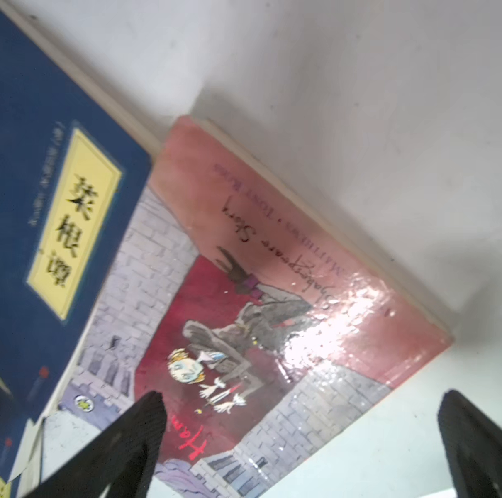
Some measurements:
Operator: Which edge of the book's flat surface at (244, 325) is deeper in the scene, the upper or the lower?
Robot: The lower edge.
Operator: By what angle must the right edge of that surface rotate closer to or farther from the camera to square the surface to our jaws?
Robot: Turn it 12° farther from the camera.
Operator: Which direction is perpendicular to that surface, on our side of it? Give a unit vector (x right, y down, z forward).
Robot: (-0.37, 0.35, -0.86)
